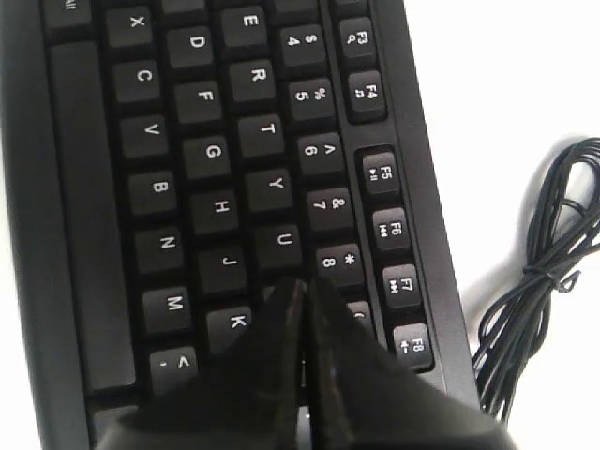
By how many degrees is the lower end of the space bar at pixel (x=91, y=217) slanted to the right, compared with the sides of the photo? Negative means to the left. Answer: 7
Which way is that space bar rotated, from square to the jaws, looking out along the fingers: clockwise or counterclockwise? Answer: CCW.
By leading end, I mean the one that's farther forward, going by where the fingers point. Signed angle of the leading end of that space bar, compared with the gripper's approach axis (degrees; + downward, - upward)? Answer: -65
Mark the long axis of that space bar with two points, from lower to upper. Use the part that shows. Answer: (x=111, y=389) and (x=69, y=41)
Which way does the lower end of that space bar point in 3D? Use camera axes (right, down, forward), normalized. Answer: [0.16, 0.99, -0.04]
